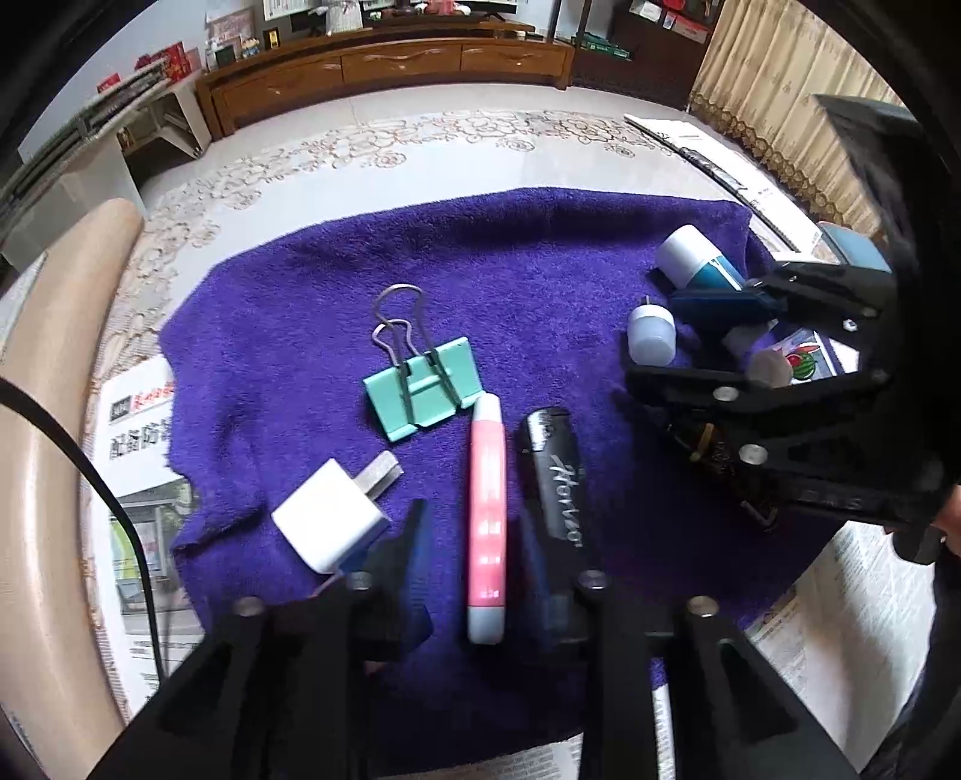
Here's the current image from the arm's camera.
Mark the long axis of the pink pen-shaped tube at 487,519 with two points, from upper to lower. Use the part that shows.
487,392 and 485,644

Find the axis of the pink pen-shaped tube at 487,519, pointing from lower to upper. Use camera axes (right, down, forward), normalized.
[0.01, -0.88, 0.48]

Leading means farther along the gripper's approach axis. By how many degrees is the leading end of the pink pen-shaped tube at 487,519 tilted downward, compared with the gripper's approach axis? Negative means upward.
-50

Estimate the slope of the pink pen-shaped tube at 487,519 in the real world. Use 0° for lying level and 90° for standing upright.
1°

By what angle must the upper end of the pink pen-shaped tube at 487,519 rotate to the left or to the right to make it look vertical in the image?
0°

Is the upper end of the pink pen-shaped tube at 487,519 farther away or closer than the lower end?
farther away

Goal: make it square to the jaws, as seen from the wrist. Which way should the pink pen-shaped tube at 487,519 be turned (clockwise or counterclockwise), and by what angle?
turn it 1° CCW

